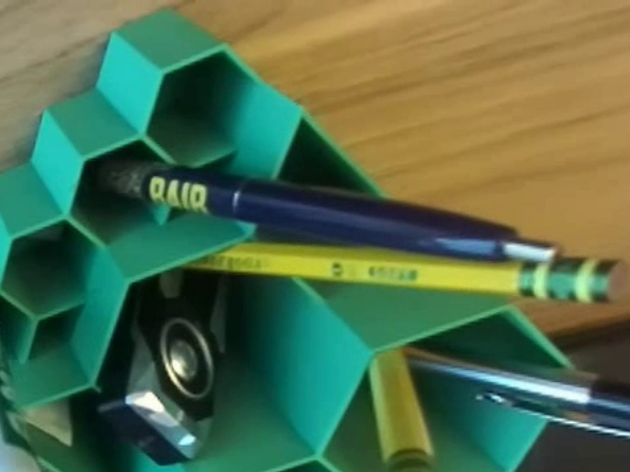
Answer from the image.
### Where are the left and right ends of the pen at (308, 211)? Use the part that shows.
(98, 170) and (552, 259)

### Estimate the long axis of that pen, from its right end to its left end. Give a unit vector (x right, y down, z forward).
x=-0.85, y=-0.24, z=0.48

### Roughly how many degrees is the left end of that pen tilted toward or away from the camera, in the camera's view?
30° away from the camera

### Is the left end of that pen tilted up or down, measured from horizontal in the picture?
up

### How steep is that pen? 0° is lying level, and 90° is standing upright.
55°

